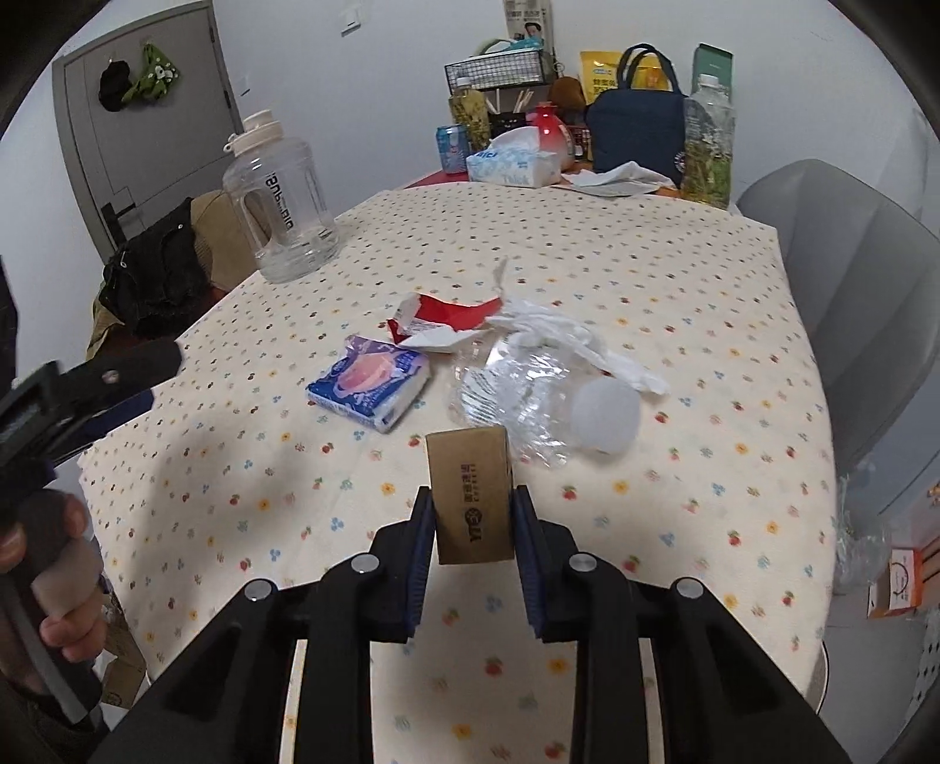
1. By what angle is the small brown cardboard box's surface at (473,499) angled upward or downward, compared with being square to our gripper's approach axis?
Up by 19 degrees.
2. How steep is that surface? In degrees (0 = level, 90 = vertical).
37 degrees.
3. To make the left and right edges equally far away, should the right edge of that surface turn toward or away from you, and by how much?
Turn it away from me by 5 degrees.
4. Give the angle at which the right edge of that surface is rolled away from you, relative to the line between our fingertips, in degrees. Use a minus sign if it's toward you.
-6
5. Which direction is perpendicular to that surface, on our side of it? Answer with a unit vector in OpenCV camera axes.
(-0.10, -0.14, -0.99)
